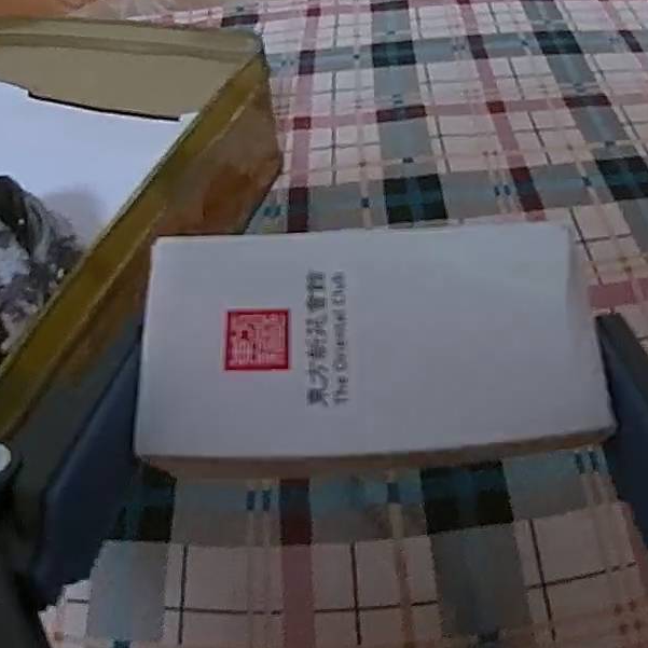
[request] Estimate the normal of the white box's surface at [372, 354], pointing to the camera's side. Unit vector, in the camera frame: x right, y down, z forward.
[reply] [-0.11, -0.40, -0.91]
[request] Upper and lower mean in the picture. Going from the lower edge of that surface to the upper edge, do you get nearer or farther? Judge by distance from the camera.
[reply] Farther.
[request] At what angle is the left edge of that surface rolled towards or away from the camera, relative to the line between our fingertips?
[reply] Away from the camera by 3°.
